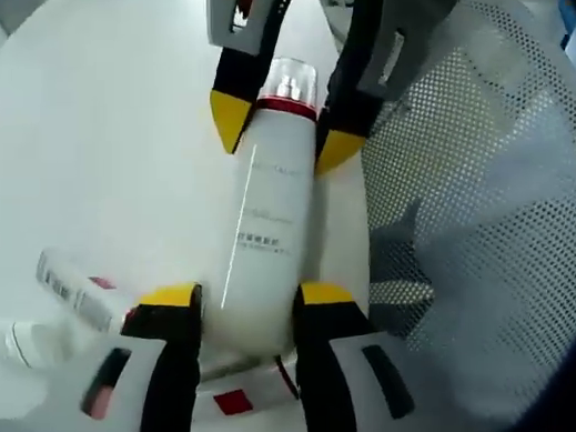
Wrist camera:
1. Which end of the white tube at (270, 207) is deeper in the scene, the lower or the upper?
upper
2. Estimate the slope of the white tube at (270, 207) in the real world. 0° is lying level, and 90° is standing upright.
2 deg
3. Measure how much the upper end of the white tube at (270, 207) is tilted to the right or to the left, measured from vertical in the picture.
9 deg right
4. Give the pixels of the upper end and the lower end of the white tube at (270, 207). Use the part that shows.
(291, 59) and (243, 353)
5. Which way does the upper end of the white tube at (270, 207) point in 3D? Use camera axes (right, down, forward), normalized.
(0.14, -0.97, 0.21)
